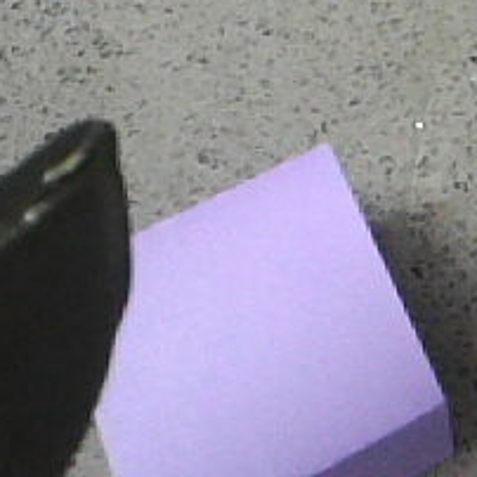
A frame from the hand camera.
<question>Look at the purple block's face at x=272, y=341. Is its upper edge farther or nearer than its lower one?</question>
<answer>farther</answer>
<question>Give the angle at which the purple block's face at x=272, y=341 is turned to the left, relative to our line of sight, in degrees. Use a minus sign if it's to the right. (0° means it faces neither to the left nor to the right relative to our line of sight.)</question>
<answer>9</answer>
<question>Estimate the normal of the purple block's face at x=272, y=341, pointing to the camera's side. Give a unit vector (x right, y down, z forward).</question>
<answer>[-0.18, -0.30, -0.94]</answer>
